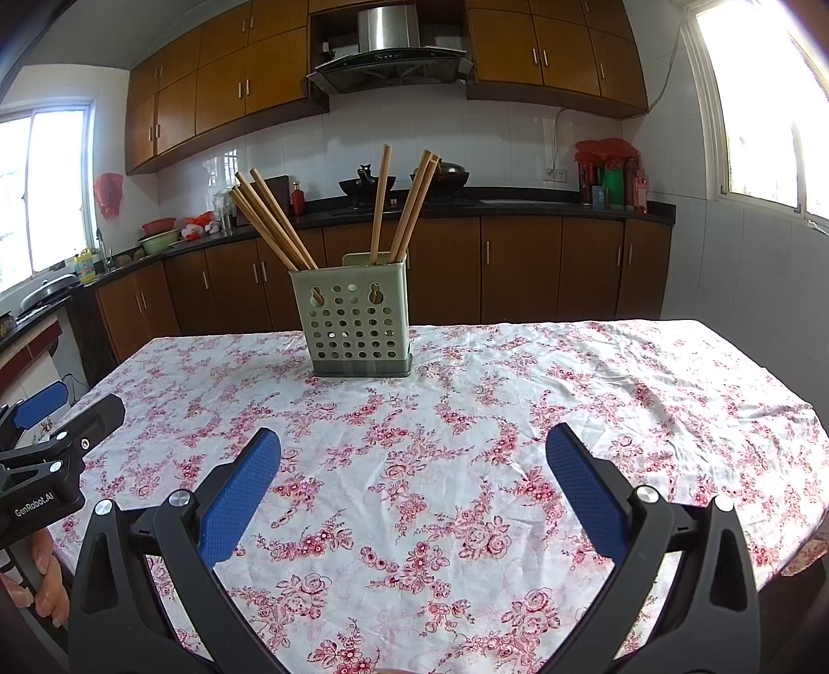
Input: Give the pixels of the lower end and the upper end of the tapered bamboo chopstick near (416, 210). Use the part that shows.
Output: (397, 263) and (435, 158)
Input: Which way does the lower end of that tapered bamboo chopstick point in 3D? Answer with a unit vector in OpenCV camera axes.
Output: [-0.29, 0.65, 0.70]
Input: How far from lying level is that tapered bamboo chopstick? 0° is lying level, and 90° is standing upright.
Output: 61°
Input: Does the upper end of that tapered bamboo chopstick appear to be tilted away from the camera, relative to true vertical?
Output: no
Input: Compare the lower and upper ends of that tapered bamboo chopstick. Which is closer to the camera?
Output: upper
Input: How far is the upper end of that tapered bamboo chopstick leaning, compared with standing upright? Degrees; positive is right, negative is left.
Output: 21
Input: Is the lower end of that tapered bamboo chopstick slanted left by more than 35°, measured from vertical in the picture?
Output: no
